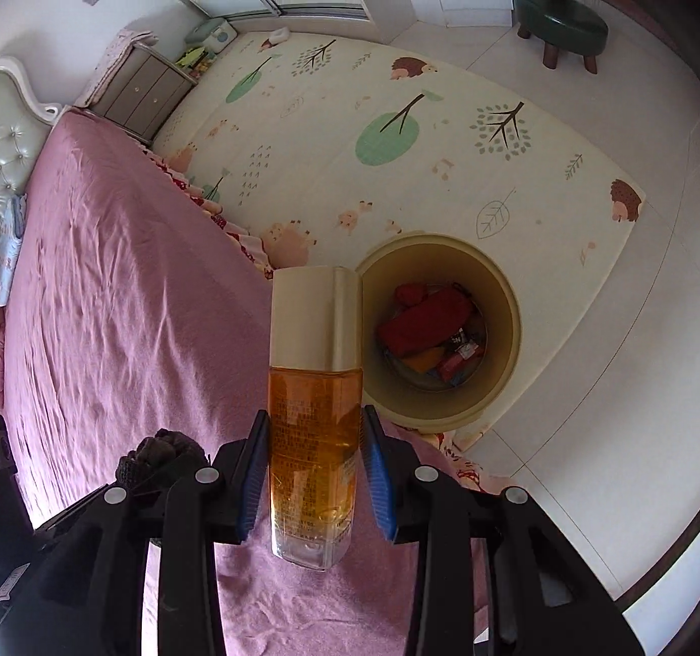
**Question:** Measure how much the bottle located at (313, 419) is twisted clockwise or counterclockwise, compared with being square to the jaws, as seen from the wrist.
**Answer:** 2° clockwise

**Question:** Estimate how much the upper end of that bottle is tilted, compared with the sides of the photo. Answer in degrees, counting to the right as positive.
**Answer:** 2

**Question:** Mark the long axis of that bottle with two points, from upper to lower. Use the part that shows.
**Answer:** (319, 266) and (308, 570)

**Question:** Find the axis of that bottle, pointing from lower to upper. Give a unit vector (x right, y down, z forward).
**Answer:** x=0.03, y=-1.00, z=0.01

